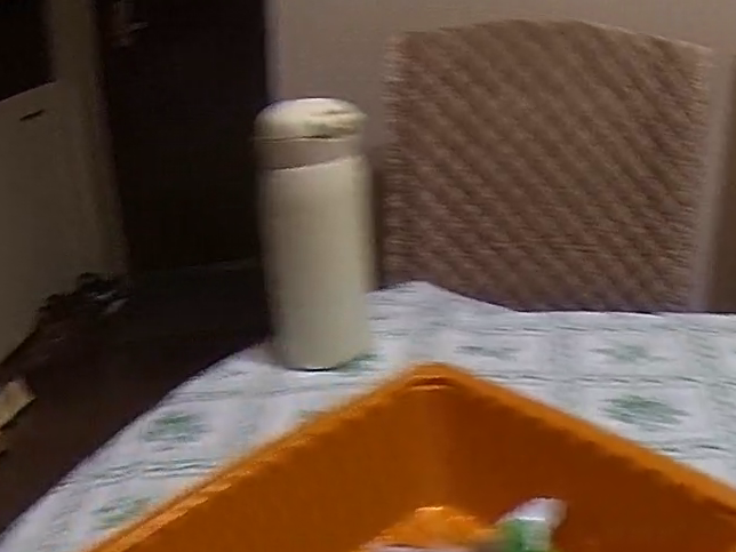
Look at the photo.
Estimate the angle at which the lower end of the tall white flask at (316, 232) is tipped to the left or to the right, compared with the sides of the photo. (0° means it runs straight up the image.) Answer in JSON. {"direction": "right", "degrees": 3}
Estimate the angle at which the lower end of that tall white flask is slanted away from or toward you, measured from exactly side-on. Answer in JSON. {"direction": "away", "degrees": 15}
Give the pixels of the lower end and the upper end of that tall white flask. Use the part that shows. (325, 368) and (312, 97)
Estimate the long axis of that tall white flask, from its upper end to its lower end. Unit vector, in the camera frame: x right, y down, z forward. x=0.06, y=0.95, z=0.31
